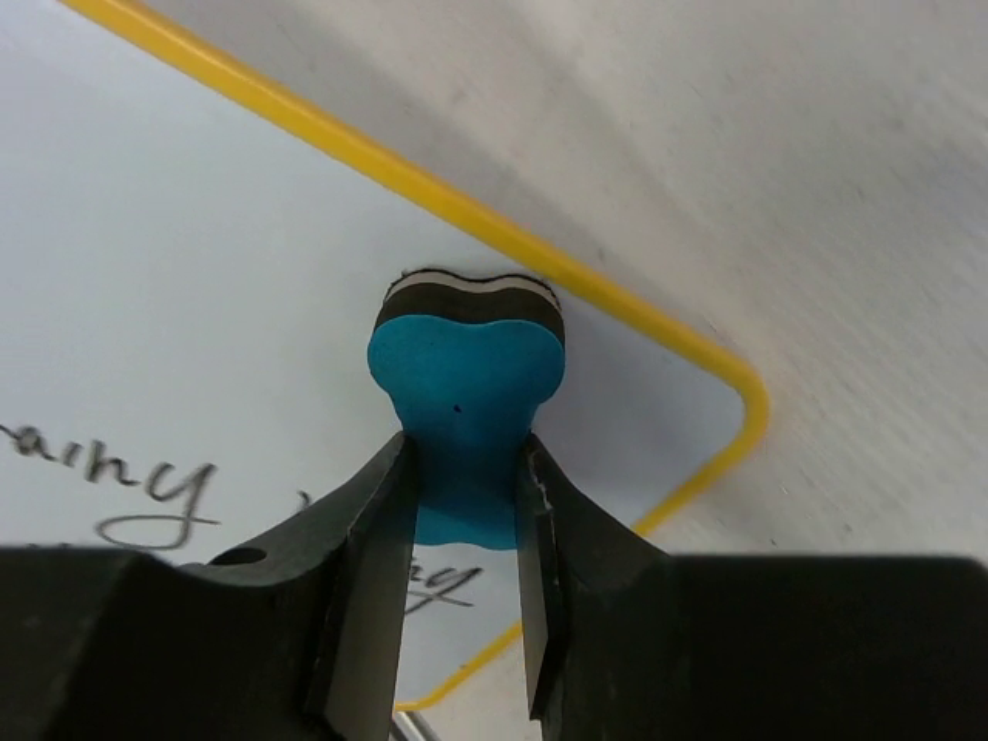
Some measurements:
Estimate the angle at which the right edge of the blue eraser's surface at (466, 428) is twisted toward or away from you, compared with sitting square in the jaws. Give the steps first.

Normal (right, down, forward): [0.00, 0.60, -0.80]
Line between the fingertips: [1.00, 0.01, 0.00]
Result: 0°

